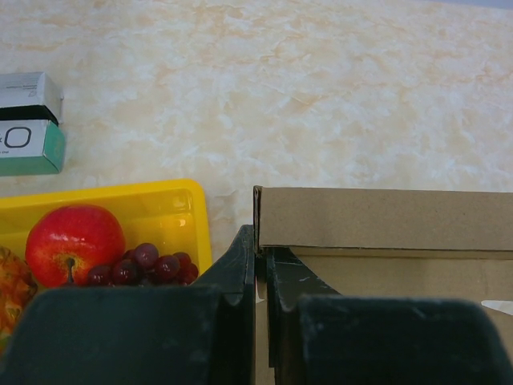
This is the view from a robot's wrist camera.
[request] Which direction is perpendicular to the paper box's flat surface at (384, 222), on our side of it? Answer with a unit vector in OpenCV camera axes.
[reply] [-0.03, -0.53, -0.85]
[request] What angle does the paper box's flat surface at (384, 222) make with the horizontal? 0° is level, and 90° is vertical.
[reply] 12 degrees.
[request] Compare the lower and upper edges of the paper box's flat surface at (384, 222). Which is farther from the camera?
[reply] Upper.
